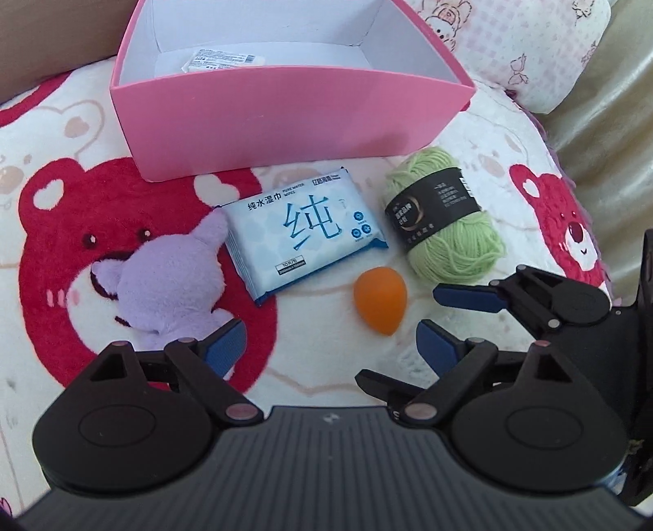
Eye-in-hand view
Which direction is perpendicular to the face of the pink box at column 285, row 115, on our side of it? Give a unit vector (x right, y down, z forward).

(0.28, 0.94, -0.20)

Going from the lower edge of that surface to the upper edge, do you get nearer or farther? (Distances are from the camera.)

nearer

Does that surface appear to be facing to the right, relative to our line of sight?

yes

